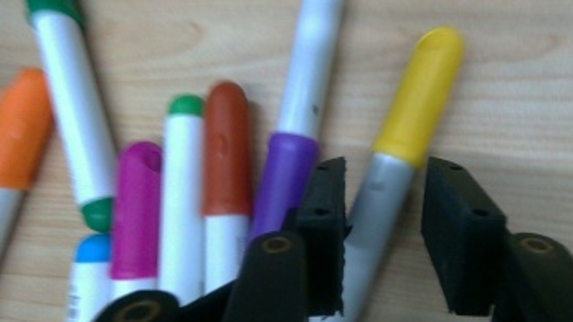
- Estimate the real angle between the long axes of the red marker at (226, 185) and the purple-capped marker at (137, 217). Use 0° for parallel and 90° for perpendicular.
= 1 deg
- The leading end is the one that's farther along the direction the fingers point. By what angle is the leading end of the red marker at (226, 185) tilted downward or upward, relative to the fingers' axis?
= Upward by 62 deg
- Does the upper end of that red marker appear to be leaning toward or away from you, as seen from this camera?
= Away from me
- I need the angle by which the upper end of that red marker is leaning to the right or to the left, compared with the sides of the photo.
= 0 deg
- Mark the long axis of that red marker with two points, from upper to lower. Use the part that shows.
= (227, 81) and (226, 290)
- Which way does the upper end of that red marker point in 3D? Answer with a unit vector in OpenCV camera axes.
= (-0.02, -0.98, 0.22)
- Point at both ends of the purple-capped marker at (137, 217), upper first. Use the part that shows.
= (141, 141) and (133, 296)
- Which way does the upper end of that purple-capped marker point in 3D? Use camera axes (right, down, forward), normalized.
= (-0.02, -0.98, 0.21)
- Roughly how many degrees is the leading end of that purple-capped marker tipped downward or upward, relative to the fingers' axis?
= Upward by 62 deg
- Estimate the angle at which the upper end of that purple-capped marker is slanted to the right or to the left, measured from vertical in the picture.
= To the right by 3 deg
